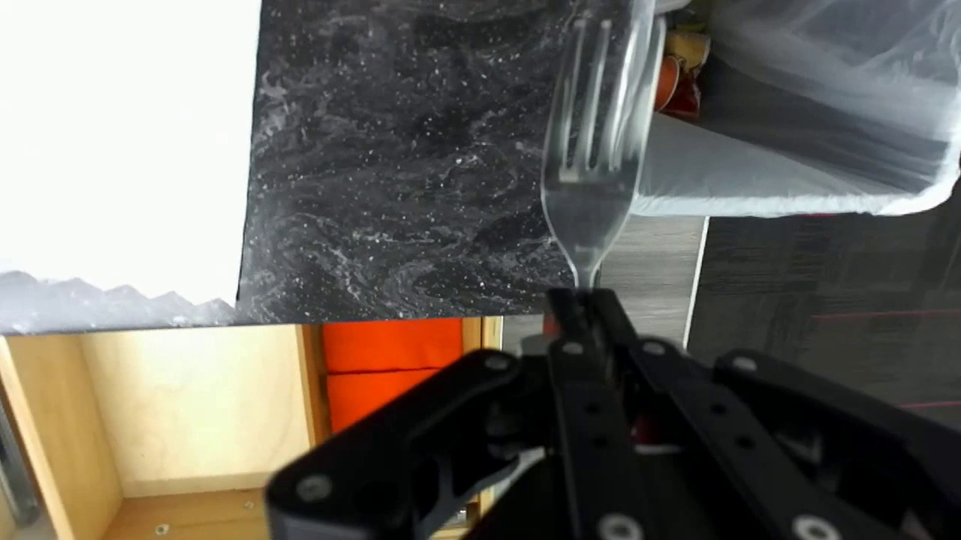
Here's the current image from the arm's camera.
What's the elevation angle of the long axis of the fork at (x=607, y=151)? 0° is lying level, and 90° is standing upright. 22 degrees
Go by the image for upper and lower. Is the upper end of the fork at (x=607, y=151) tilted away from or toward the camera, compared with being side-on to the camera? Away
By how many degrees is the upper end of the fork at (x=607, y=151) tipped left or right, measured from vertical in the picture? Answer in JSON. {"direction": "right", "degrees": 19}
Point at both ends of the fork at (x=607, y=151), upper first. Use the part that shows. (x=658, y=1) and (x=563, y=283)
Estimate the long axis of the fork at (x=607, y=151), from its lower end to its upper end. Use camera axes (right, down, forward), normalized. (0.33, -0.94, 0.08)
